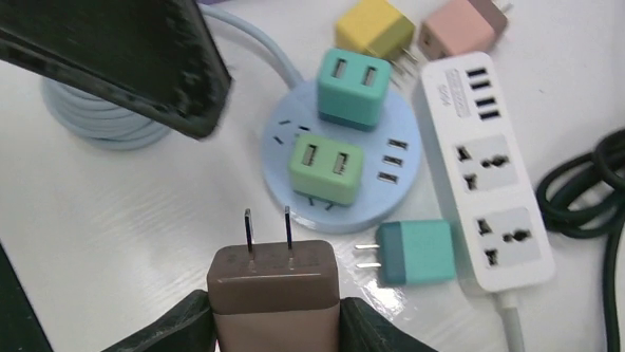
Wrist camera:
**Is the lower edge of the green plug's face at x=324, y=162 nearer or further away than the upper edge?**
Nearer.

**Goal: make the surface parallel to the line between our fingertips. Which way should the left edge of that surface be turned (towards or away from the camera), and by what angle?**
Turn it towards the camera by 6 degrees.

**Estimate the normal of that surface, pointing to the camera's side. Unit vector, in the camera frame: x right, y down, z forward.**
(-0.04, -0.35, -0.94)

